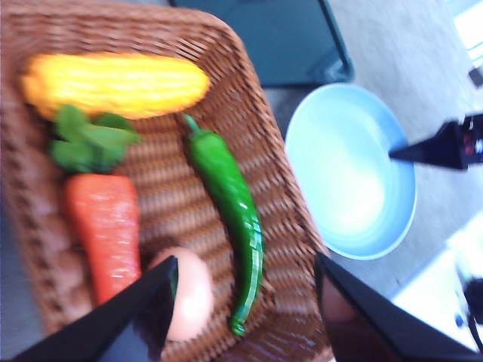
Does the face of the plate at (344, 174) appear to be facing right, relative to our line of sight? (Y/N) Y
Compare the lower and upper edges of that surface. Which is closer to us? the lower edge
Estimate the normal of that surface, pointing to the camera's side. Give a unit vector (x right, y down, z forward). [0.52, -0.30, -0.80]
